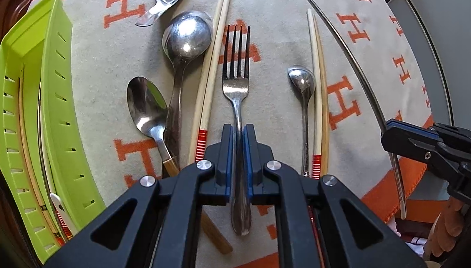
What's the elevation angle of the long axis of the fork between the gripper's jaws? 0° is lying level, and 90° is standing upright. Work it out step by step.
Ends: upper (238, 25); lower (238, 235)
Axis, lower to upper (right, down, forward): (0.00, -1.00, 0.08)
Up: (0.17, -0.04, -0.99)
Result: 3°
